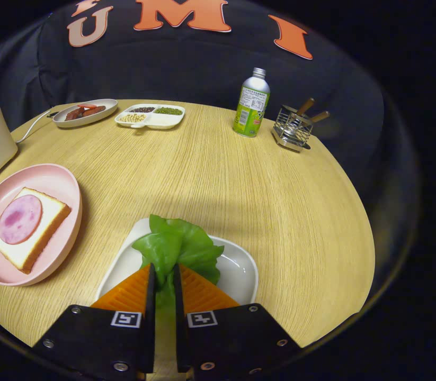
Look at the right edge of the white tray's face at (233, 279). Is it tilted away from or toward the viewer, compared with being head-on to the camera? away from the viewer
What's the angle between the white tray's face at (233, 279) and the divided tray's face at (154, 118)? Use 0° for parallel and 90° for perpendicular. 5°
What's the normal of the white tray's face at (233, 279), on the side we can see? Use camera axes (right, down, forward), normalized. [0.18, -0.57, -0.80]
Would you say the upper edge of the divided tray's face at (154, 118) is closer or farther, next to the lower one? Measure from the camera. farther
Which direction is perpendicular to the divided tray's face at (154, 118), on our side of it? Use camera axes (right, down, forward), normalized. [0.23, -0.62, -0.75]
